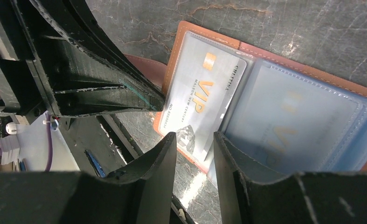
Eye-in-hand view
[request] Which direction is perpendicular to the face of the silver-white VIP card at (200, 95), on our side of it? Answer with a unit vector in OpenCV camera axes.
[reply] x=-0.69, y=0.09, z=-0.72
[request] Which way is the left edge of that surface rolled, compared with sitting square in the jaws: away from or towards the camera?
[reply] Away.
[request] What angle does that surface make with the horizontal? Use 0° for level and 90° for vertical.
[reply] 1 deg.
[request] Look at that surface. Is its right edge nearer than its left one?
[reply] Yes.
